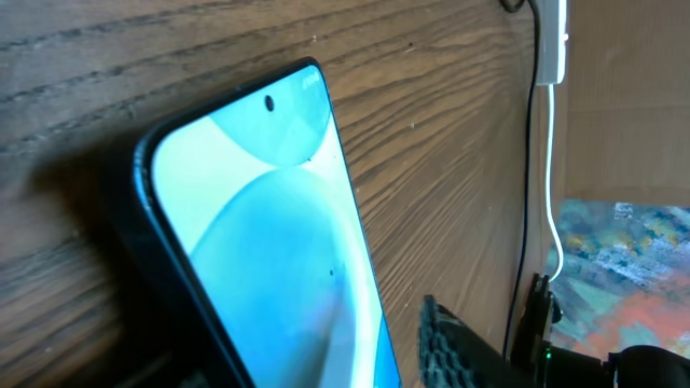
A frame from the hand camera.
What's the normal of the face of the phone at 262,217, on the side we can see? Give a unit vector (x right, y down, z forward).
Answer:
[0.87, -0.03, -0.50]
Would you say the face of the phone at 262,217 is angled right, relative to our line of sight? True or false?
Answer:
true
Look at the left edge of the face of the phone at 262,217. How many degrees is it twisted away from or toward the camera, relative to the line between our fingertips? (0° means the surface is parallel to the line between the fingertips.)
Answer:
60° toward
